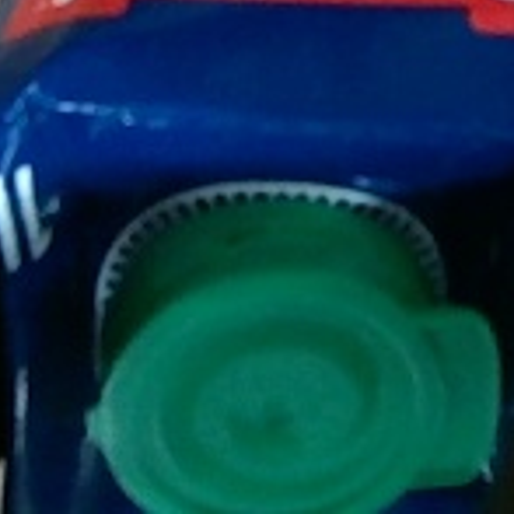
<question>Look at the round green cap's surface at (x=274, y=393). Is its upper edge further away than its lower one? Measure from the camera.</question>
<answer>no</answer>
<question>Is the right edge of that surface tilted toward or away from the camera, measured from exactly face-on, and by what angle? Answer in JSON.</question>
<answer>{"direction": "away", "degrees": 1}</answer>
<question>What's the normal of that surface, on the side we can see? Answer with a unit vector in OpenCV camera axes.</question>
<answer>(0.00, 0.53, -0.85)</answer>
